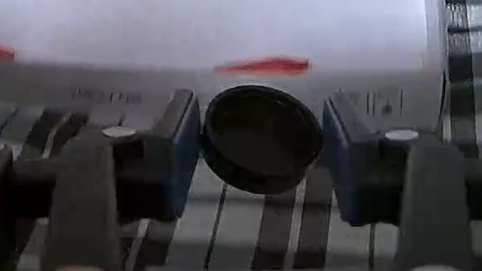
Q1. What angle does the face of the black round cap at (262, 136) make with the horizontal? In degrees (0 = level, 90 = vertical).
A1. 13°

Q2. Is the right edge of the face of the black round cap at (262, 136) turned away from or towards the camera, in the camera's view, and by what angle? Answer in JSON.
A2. {"direction": "away", "degrees": 7}

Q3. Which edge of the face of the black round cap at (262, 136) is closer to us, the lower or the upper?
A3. Lower

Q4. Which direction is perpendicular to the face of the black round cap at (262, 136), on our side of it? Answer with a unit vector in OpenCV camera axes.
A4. (0.07, -0.59, -0.81)

